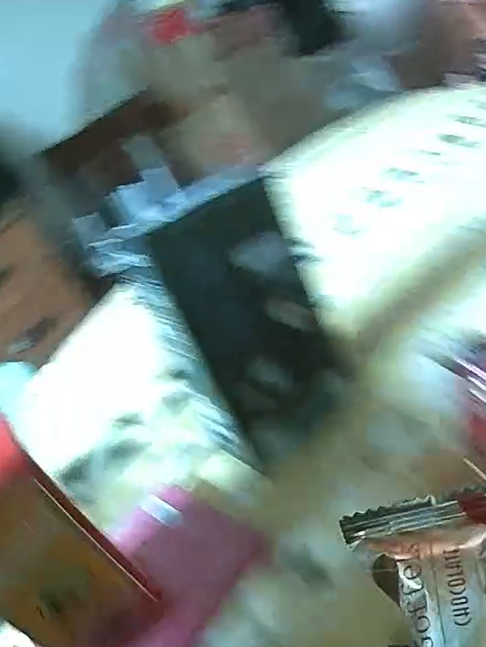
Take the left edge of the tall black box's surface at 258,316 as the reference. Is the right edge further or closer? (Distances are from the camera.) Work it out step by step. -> Normal (right, down, forward): (0.32, 0.16, -0.94)
Result: further
